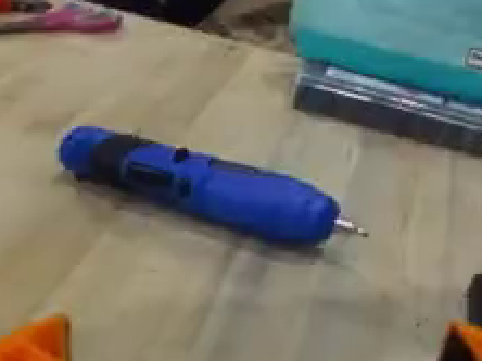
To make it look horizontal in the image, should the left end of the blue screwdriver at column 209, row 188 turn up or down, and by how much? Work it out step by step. Ends: left column 60, row 143; right column 364, row 235
Result: Turn it down by 17°.
